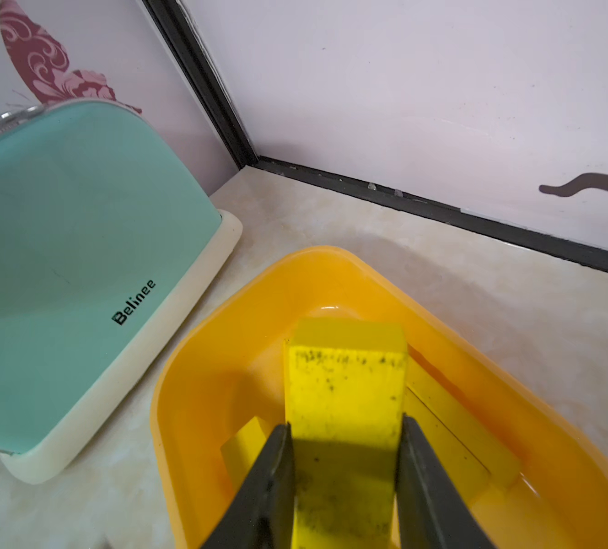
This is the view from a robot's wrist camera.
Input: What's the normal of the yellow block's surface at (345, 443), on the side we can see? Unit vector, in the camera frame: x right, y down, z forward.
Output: [-0.20, 0.26, -0.94]
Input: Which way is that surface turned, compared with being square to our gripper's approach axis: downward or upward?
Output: Up
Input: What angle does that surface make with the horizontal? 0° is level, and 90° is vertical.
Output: 55°
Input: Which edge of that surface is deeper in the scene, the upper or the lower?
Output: Lower
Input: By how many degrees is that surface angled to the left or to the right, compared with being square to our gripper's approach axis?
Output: Left by 4°
